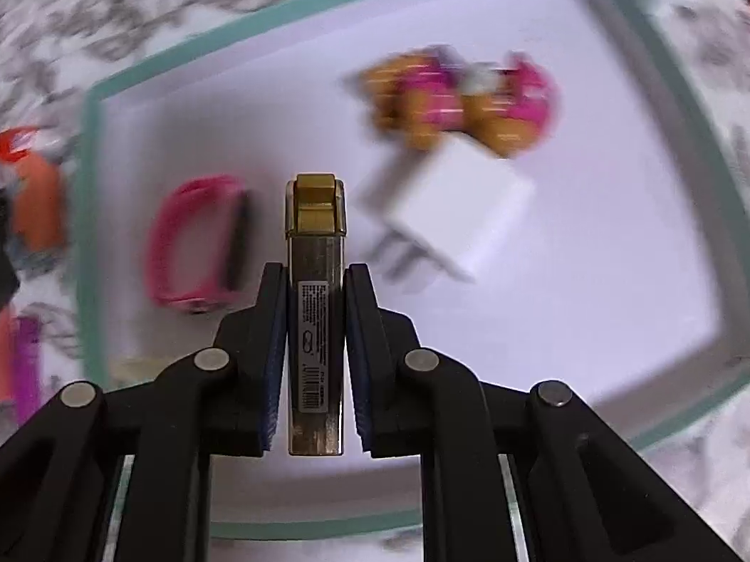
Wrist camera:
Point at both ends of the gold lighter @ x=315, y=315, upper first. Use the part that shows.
x=313, y=174 and x=317, y=455
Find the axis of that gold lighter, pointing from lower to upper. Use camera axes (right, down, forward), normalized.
[-0.02, -1.00, -0.07]
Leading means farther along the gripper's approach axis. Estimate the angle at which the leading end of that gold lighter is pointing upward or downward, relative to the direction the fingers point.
63° upward
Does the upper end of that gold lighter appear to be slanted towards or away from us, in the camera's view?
Towards us
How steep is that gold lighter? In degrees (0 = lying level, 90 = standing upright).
11°
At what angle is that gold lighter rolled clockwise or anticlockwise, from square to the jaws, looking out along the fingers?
1° anticlockwise
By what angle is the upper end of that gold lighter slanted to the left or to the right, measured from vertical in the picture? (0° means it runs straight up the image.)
1° to the left
